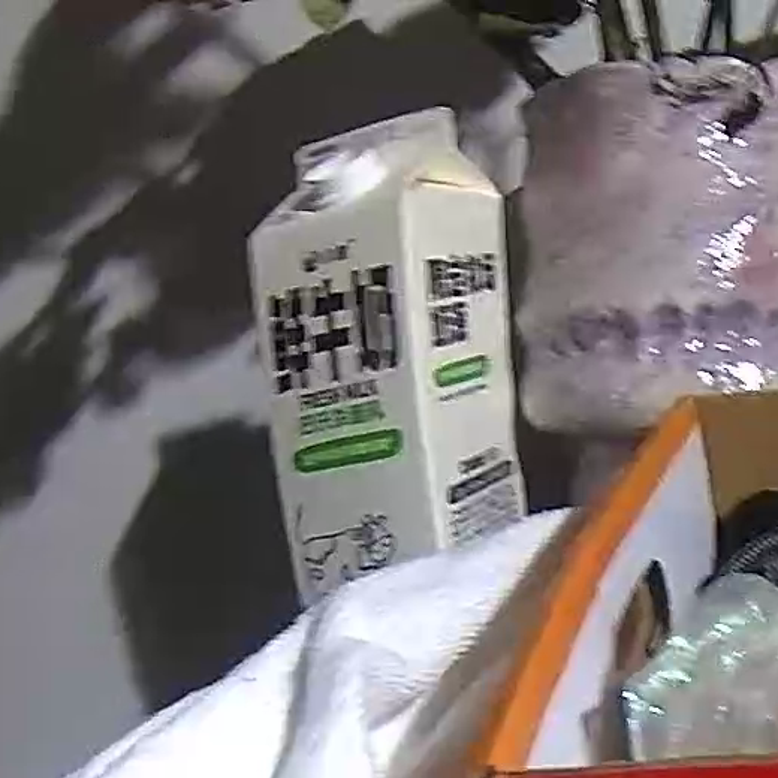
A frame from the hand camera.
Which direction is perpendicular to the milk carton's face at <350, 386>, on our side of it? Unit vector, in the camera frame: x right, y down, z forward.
[-0.51, 0.12, -0.85]
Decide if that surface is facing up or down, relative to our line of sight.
Down.
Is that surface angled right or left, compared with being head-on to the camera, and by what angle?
Left by 33°.
